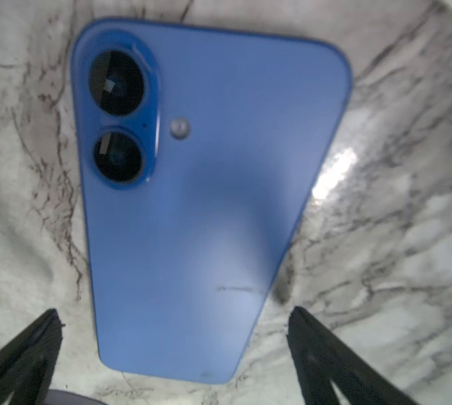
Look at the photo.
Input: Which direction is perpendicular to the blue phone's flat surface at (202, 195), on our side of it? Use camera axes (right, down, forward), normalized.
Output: [0.13, 0.50, -0.86]
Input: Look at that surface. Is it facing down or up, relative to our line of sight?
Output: Down
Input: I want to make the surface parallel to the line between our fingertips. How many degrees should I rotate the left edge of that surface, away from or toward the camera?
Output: Turn it toward the camera by 5°
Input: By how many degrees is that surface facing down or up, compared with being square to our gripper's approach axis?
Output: Down by 1°
